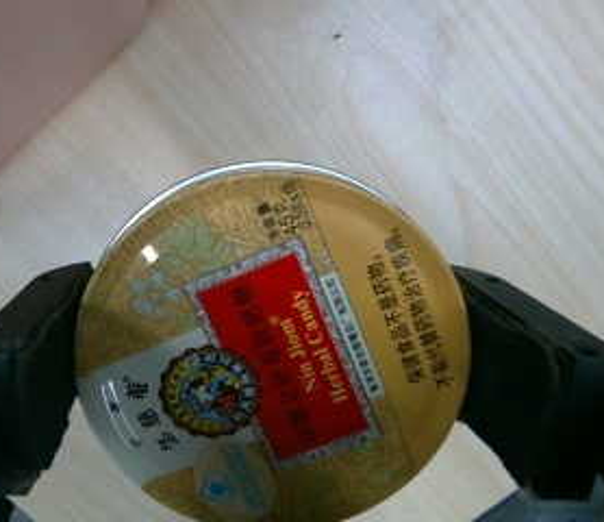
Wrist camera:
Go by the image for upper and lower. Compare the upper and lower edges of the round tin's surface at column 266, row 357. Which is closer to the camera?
upper
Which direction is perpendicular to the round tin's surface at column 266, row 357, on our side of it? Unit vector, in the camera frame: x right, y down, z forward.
[0.14, 0.22, -0.96]
